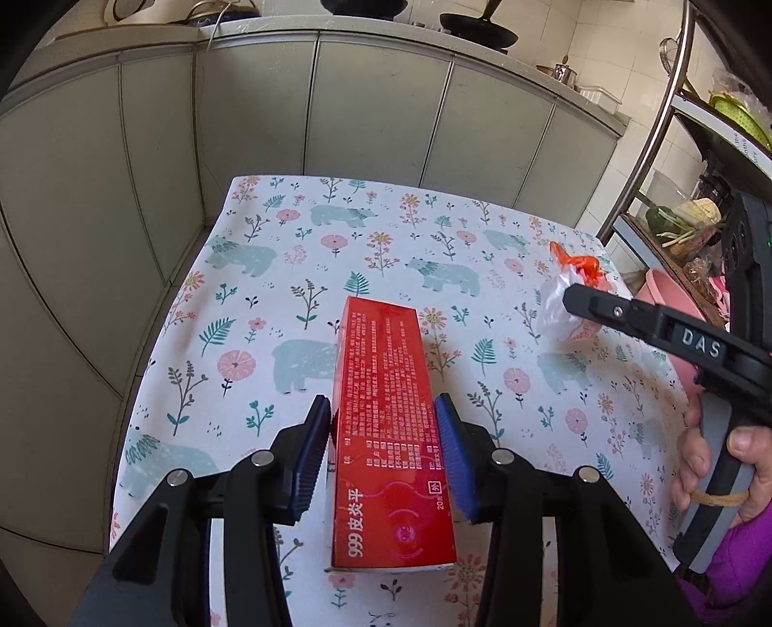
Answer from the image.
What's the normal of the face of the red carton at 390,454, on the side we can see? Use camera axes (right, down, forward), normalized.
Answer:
(0.24, -0.78, -0.57)
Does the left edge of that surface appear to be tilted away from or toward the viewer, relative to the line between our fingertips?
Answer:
Toward the viewer.
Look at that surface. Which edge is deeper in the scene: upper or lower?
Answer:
The upper edge.
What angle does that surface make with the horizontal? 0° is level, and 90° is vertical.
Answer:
11°.
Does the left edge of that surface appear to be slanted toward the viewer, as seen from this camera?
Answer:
Yes.
